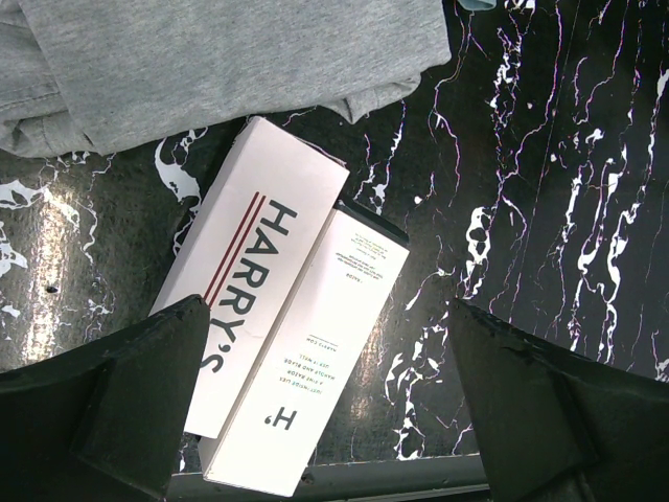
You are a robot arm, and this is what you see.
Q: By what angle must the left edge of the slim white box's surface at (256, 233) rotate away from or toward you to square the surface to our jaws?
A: turn it 21 deg away from me
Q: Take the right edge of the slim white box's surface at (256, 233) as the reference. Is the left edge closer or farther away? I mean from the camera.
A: closer
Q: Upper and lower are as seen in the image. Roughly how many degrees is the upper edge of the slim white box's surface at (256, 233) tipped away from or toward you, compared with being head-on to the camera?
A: 3 deg toward
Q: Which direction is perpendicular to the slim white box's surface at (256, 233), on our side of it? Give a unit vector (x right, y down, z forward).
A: x=0.36, y=0.10, z=-0.93
